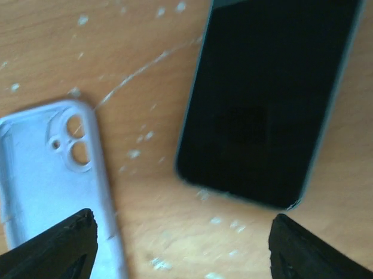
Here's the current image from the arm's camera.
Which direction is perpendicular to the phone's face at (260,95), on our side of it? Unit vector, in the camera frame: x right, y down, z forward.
x=-0.27, y=0.05, z=-0.96

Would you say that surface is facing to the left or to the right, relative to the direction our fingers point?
To the left

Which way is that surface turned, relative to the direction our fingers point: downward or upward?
Upward

